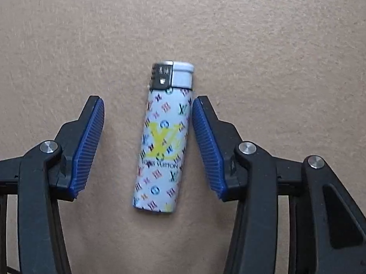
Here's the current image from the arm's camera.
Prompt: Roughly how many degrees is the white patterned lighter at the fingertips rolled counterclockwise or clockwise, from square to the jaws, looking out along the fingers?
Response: 8 degrees clockwise

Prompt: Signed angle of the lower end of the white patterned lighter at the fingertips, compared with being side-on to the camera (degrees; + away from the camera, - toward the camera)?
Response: 7

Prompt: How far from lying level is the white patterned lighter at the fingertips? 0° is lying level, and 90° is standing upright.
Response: 4 degrees

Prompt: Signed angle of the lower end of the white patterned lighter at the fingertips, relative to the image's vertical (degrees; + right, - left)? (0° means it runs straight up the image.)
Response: -8

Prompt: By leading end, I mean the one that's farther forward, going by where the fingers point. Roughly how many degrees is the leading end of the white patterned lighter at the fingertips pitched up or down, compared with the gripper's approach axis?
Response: 58 degrees up

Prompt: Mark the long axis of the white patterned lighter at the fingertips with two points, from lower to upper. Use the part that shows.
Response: (153,211) and (173,61)

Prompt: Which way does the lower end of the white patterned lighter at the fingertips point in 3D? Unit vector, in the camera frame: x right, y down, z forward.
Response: [-0.11, 0.99, 0.09]

